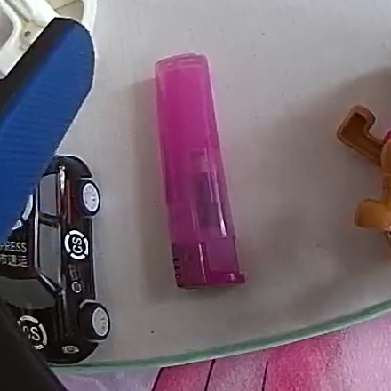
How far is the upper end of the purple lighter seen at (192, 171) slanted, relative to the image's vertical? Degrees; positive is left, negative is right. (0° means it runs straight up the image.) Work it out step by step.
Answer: Ends: upper (181, 54); lower (207, 286)
Result: 7
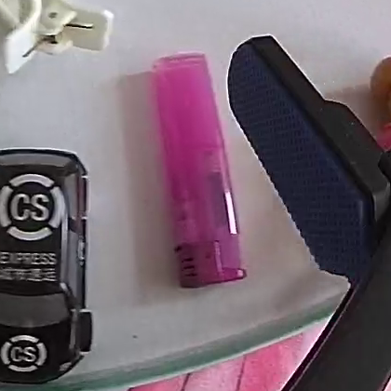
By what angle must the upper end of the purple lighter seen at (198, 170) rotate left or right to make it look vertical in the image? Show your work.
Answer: Ends: upper (177, 54); lower (213, 285)
Result: Turn it right by 9°.
